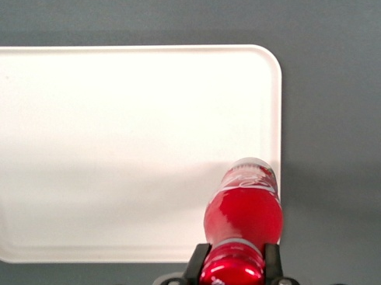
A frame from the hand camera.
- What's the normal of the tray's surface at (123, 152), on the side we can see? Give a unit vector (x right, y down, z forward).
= [-0.18, 0.16, -0.97]
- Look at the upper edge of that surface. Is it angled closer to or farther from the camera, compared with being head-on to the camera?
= Closer.
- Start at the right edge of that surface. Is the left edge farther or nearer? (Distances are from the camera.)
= Farther.
